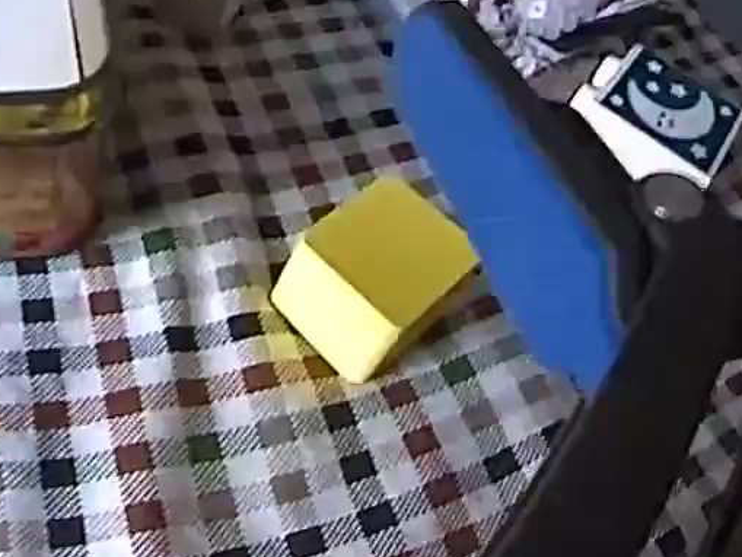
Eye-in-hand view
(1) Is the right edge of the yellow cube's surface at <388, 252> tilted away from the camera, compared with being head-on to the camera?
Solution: Yes.
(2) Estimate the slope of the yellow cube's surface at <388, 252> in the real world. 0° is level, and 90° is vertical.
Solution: 0 deg.
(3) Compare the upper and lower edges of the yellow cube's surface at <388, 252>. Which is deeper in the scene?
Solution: The upper edge.
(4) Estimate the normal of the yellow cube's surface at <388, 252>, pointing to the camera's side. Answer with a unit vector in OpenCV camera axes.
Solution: [0.29, -0.52, -0.80]
